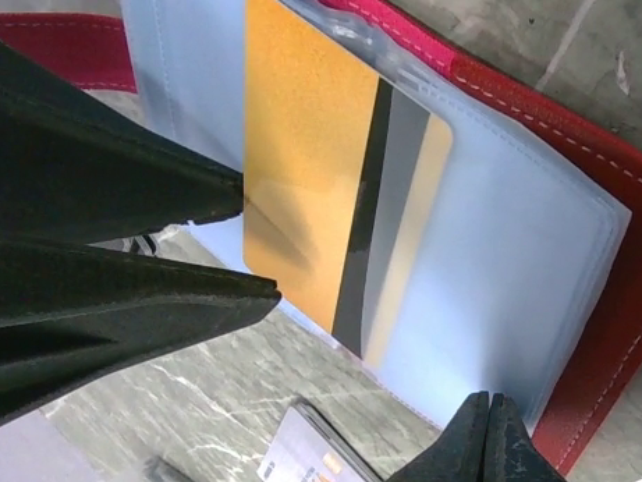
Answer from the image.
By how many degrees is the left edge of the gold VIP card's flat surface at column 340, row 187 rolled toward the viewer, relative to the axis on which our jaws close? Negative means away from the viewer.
-30
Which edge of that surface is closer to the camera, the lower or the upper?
upper
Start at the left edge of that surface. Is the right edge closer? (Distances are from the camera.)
yes
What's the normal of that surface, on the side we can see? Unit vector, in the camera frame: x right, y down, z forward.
x=-0.70, y=0.42, z=-0.57
